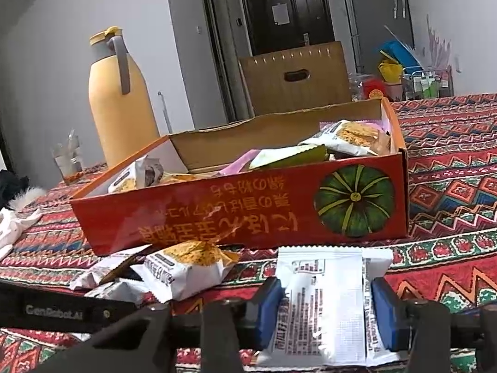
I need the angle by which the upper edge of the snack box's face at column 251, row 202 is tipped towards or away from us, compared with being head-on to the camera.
towards by 32°
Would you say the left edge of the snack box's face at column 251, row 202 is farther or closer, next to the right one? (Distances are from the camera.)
farther
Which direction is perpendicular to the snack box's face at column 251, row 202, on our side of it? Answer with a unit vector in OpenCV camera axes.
(-0.28, 0.47, -0.84)
